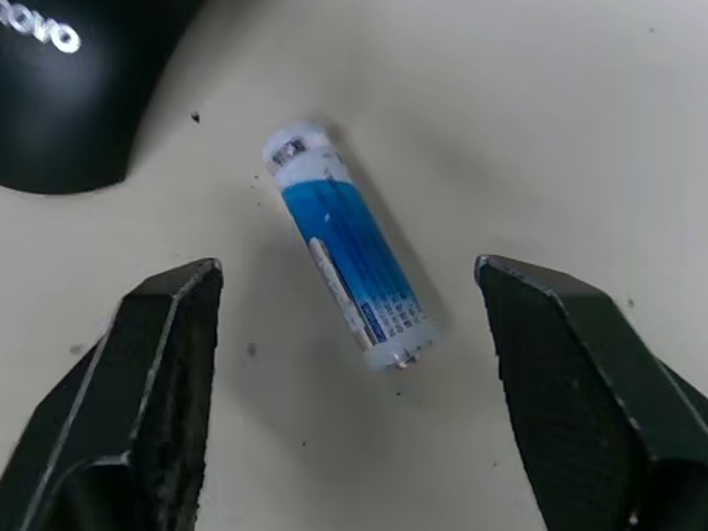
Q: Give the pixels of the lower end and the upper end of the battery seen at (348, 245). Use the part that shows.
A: (409, 365) and (287, 126)
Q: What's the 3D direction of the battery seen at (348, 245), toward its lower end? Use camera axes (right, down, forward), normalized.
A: (0.44, 0.86, -0.25)
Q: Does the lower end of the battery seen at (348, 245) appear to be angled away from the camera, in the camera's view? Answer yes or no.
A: No
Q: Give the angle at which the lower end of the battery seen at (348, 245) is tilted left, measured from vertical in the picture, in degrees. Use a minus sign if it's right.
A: -27
